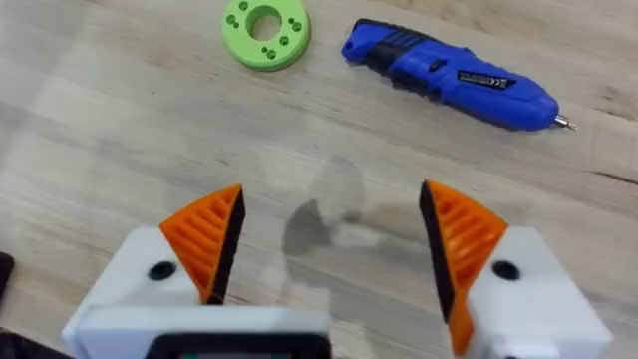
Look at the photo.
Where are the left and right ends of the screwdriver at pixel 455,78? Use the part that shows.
349,31 and 575,131

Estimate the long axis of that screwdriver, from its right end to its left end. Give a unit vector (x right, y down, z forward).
[-0.88, -0.46, 0.16]

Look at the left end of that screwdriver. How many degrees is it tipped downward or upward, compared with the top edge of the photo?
up by 24 degrees

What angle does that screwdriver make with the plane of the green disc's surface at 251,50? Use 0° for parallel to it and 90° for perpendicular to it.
3 degrees

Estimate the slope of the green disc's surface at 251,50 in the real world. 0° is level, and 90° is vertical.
0 degrees

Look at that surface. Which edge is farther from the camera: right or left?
left

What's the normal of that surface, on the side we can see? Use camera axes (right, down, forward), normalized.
[-0.09, -0.06, -0.99]

